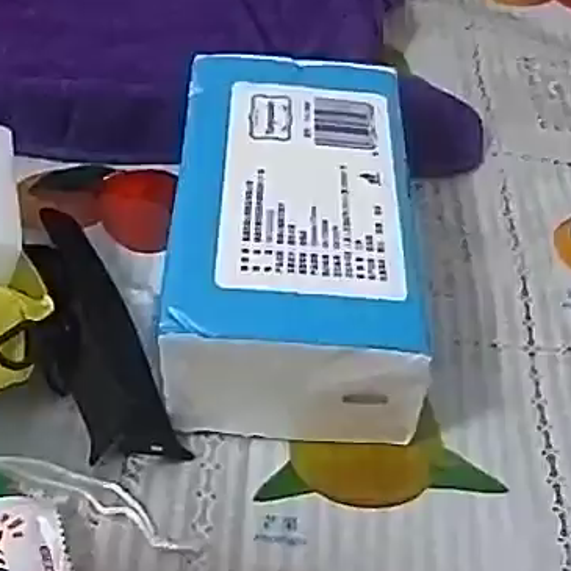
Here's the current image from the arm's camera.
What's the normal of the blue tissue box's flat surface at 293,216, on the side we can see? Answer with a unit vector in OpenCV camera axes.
[0.08, -0.67, -0.74]
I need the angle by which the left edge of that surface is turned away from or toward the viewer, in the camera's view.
Toward by 7°.
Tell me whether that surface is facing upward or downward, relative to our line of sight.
Up.
